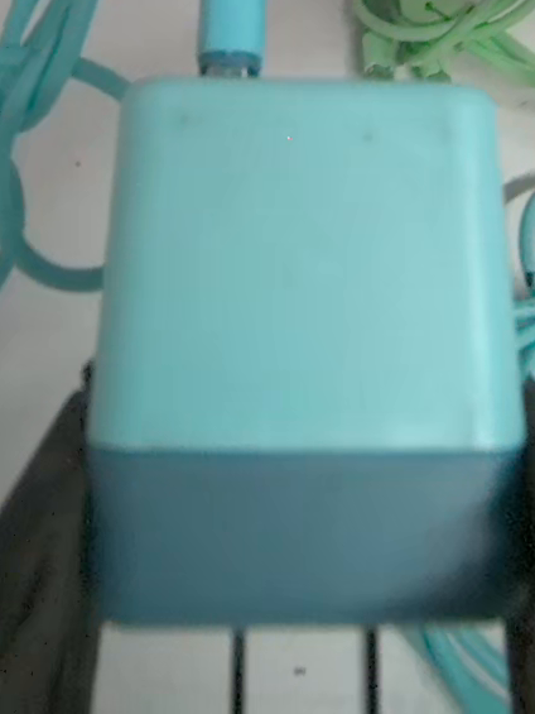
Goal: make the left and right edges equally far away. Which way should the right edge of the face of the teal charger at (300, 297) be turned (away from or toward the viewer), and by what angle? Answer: Turn it 3 degrees toward the viewer.
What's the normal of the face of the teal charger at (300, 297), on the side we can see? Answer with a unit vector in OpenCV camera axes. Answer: [0.02, 0.03, -1.00]
